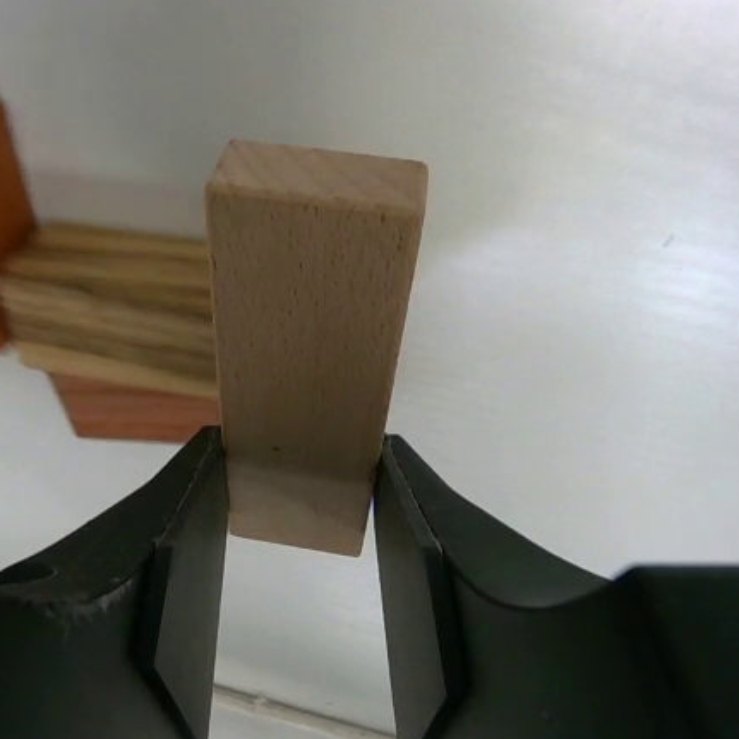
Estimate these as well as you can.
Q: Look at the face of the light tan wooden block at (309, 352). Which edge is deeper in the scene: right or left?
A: The left edge.
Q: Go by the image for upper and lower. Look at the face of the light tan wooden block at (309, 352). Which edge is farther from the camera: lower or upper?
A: The lower edge.
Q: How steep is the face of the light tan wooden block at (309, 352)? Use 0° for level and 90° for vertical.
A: 6°.
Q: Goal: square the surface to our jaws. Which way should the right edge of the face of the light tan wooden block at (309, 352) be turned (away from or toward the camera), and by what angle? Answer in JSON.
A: {"turn": "away", "degrees": 10}
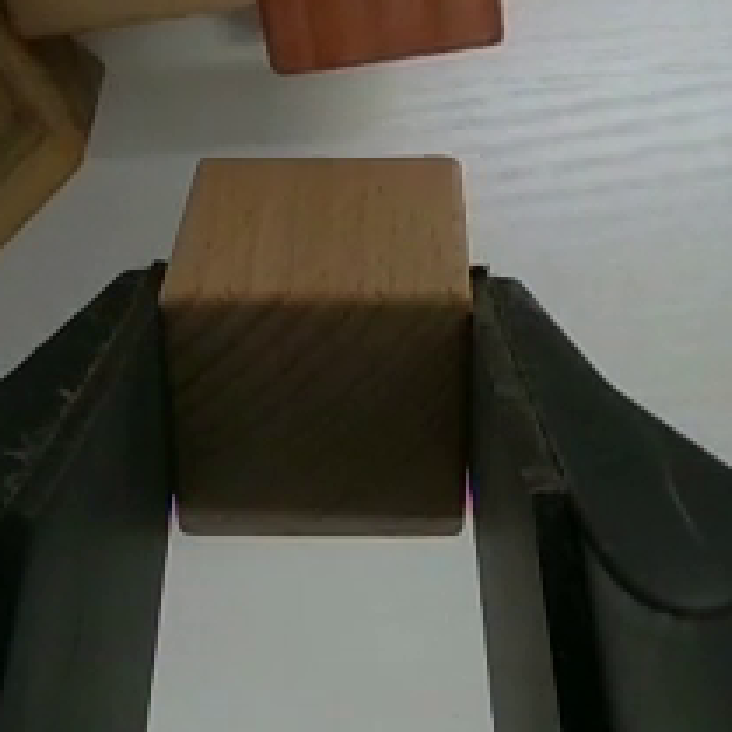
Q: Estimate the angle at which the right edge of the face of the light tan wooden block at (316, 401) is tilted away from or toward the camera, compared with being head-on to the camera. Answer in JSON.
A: {"direction": "toward", "degrees": 8}
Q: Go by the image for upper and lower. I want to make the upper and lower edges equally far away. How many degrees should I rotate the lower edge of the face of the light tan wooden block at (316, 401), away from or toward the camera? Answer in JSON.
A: {"turn": "toward", "degrees": 36}
